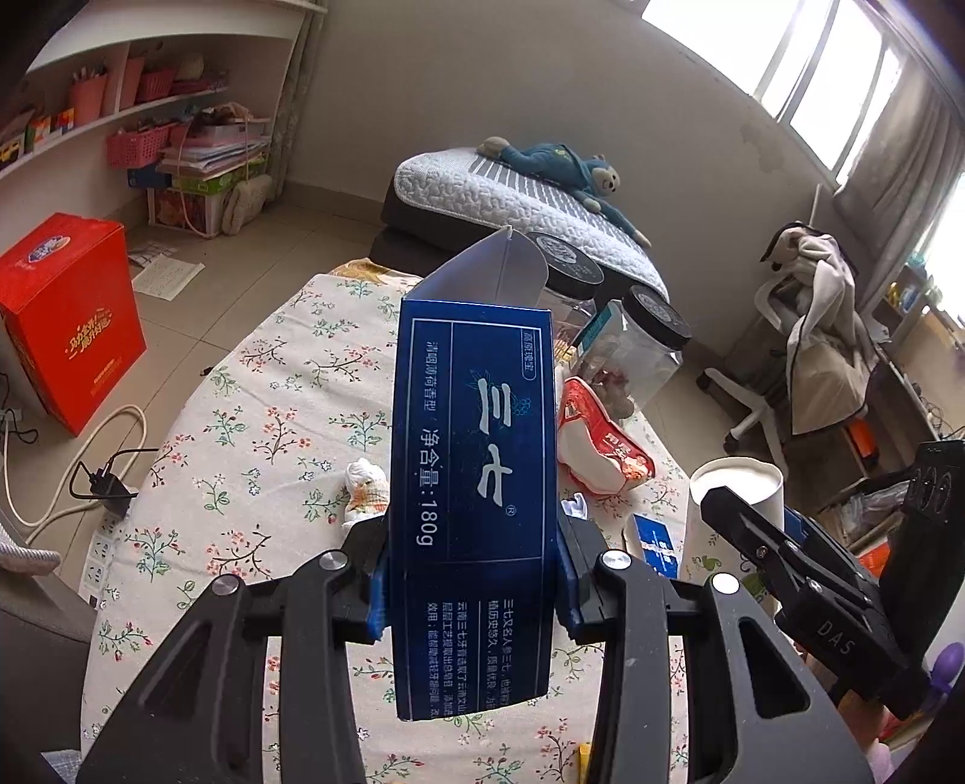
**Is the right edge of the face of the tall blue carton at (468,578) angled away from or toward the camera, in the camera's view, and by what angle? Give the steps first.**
Normal (right, down, forward): (0.20, -0.10, -0.97)
Result: Away by 10 deg.

